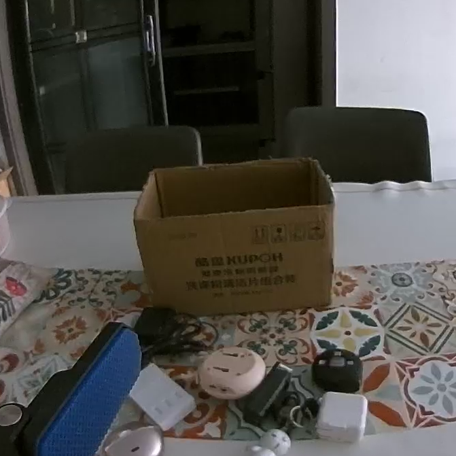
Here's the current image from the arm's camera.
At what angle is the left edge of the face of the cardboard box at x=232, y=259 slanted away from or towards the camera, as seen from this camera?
1 degree away
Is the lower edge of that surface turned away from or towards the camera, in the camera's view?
away
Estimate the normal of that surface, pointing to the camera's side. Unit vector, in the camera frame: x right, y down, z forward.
(-0.03, 0.52, -0.85)
